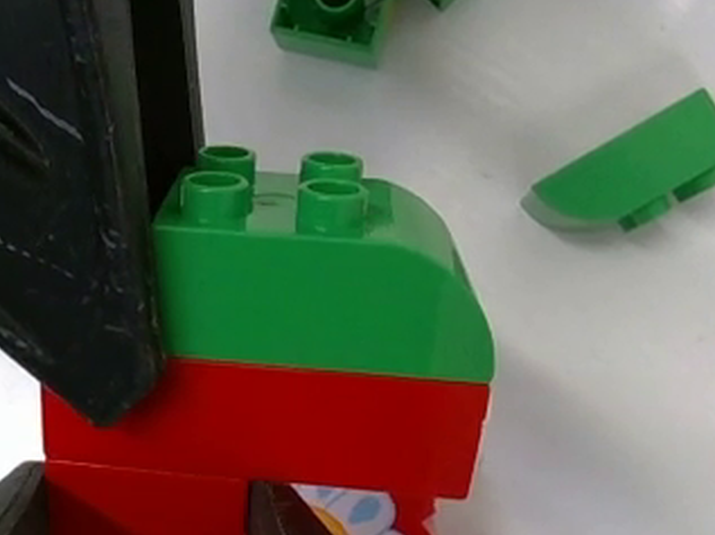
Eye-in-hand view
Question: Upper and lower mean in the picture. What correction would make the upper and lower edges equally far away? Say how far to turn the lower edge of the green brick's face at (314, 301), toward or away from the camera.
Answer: turn it toward the camera by 20°

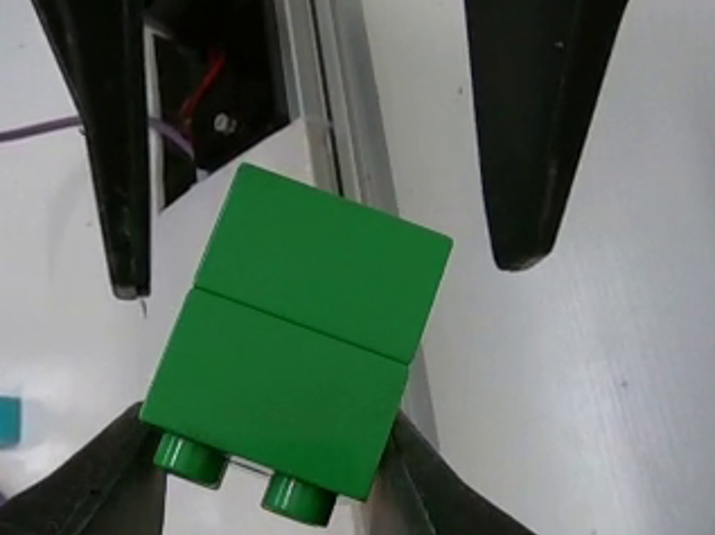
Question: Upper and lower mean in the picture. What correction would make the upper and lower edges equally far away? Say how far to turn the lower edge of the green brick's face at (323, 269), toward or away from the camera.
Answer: turn it away from the camera by 15°

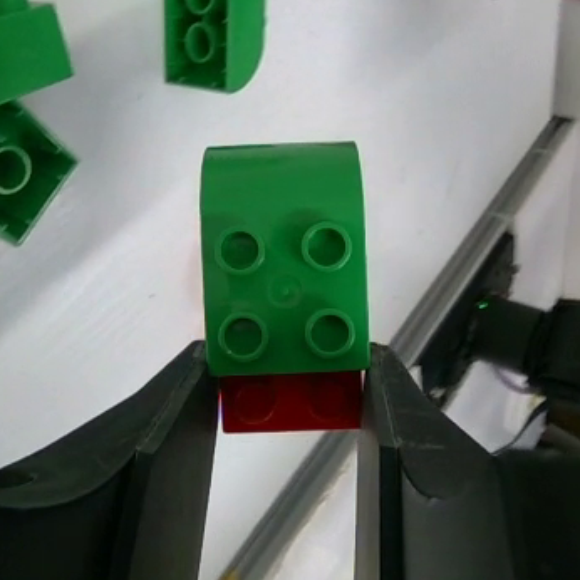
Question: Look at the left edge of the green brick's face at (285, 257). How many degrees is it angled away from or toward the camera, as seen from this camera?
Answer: away from the camera by 2°

